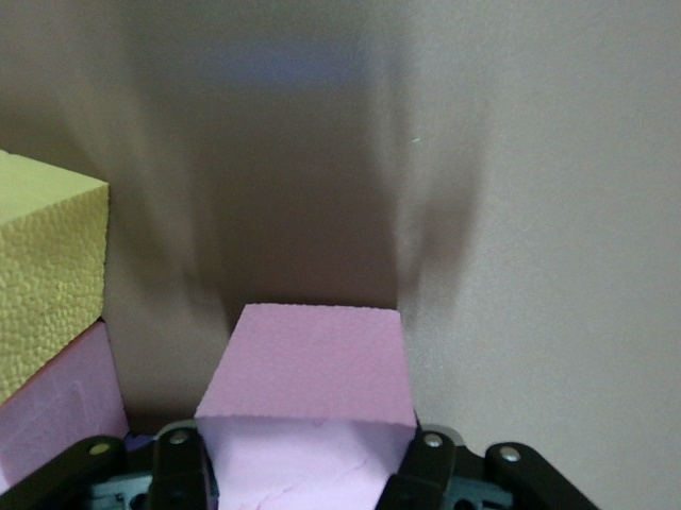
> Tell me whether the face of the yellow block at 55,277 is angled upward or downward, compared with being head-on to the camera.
down
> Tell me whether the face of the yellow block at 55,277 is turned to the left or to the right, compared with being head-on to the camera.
right
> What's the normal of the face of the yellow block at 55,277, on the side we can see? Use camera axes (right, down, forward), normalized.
[0.96, 0.27, 0.04]
